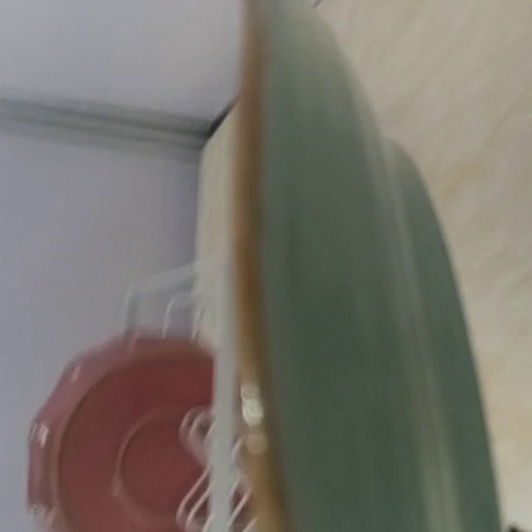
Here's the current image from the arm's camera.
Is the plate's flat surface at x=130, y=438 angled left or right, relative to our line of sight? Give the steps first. Normal (right, down, forward): x=0.41, y=-0.11, z=-0.90
Result: Right.
